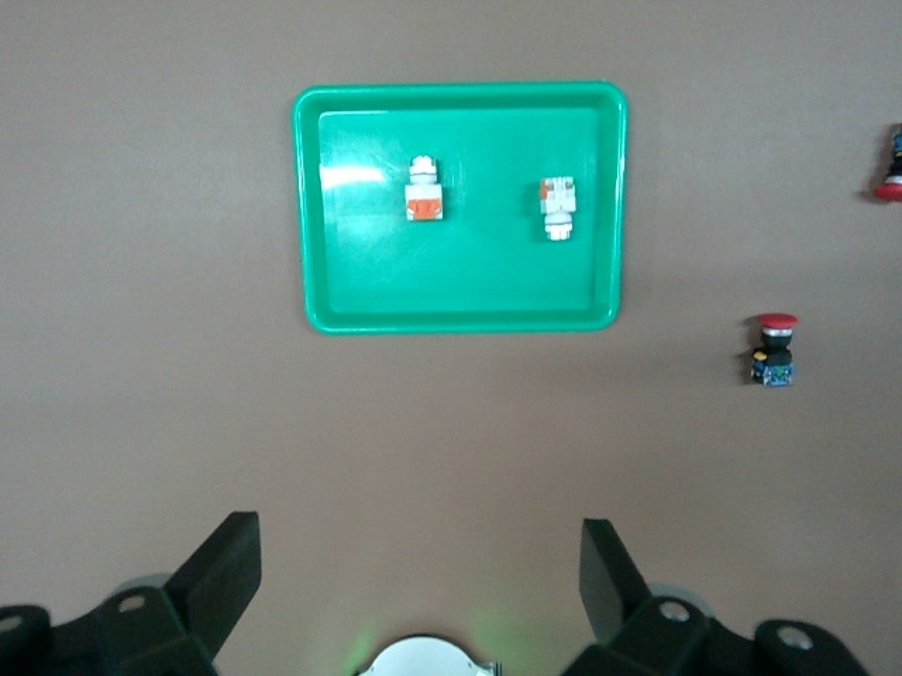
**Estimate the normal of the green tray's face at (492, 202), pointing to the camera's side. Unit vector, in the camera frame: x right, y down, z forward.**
[0.00, 0.21, -0.98]

